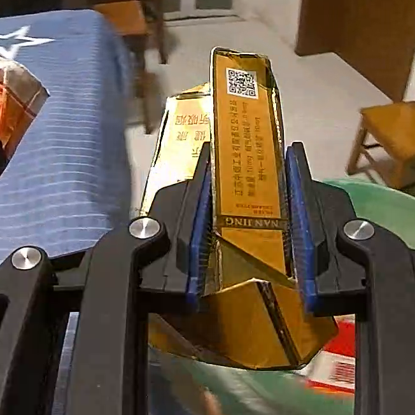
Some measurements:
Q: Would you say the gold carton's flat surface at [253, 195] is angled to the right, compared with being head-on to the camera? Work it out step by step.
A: Normal (right, down, forward): [0.11, -0.40, -0.91]
Result: yes
